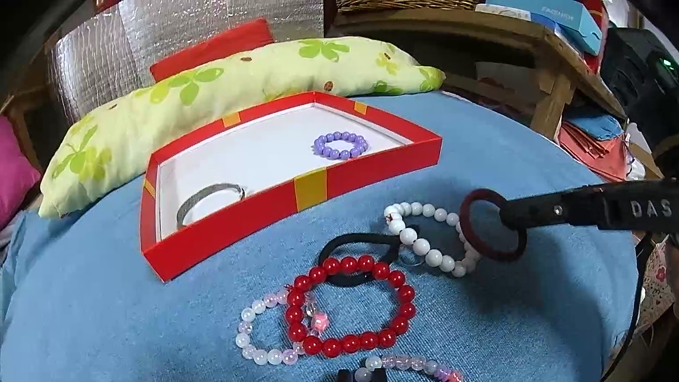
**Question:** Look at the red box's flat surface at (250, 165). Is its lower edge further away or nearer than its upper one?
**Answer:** nearer

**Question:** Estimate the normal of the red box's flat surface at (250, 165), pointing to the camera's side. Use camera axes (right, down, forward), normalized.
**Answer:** (-0.06, -0.83, -0.55)

